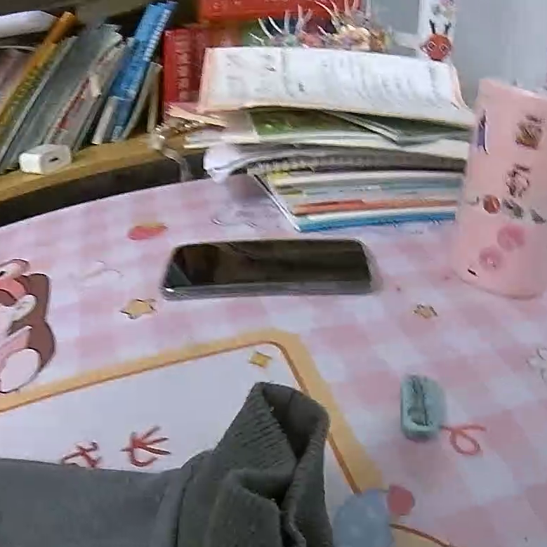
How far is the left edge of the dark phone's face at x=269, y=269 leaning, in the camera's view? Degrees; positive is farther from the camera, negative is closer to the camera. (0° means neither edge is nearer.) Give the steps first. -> Normal (right, down, forward): [-0.03, -0.85, -0.52]
Result: 4
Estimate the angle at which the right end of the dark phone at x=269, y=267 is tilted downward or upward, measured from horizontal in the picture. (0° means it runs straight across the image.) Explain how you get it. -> Ends: right x=378, y=268; left x=161, y=273
Result: upward by 1°
